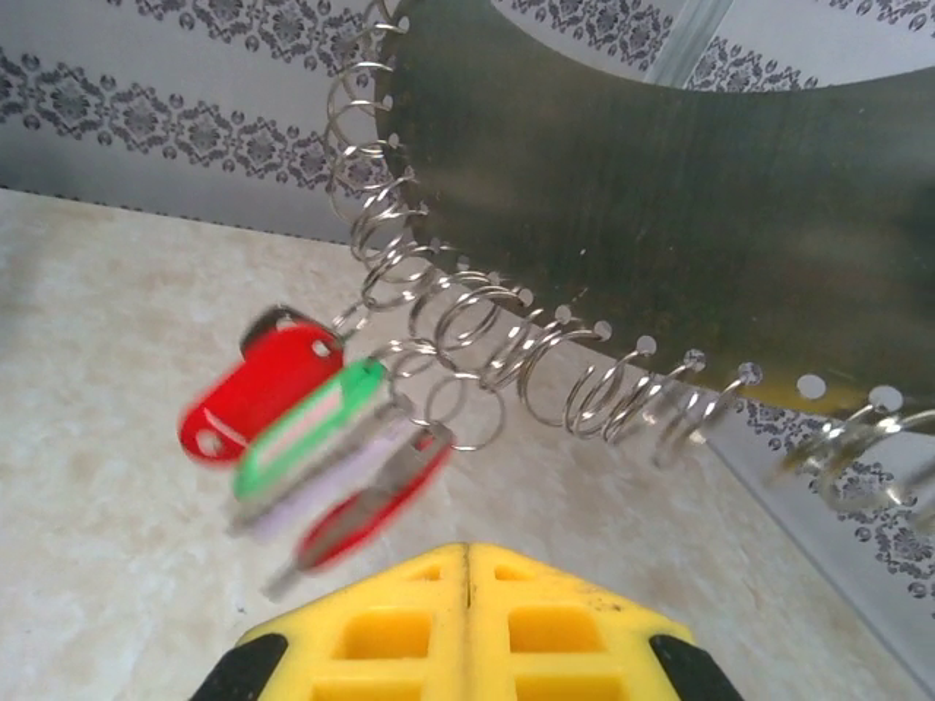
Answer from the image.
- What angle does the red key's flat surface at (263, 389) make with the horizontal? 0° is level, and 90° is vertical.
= 55°
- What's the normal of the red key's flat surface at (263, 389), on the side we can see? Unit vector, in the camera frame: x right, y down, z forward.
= (0.09, -0.04, -1.00)
